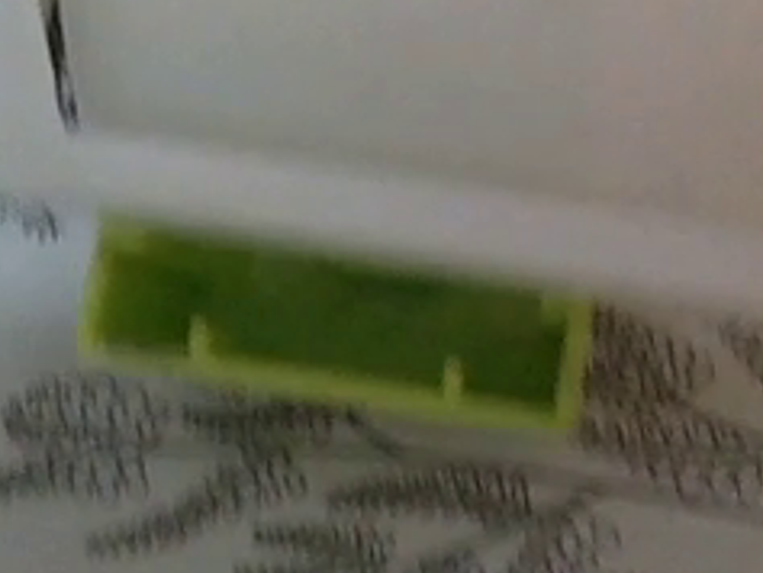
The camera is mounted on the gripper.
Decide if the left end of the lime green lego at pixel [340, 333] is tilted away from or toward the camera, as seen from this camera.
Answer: away
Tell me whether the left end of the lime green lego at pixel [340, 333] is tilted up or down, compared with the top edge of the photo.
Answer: up
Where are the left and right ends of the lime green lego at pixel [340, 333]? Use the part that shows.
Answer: [87, 290] and [584, 375]
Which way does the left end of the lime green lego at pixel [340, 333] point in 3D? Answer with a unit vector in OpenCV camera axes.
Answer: x=-0.98, y=-0.17, z=0.14
